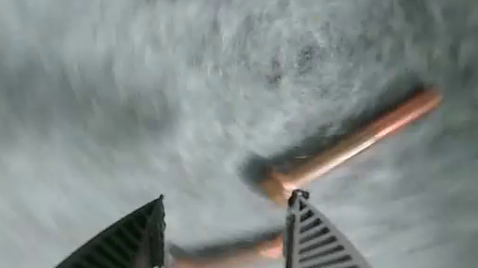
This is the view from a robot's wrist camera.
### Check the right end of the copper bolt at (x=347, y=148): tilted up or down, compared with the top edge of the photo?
up

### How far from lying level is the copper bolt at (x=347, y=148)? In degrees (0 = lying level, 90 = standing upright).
3°

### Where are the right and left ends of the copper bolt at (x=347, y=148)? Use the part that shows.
(x=440, y=93) and (x=267, y=195)

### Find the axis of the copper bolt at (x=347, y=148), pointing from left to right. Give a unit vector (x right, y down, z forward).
x=0.84, y=-0.54, z=-0.06

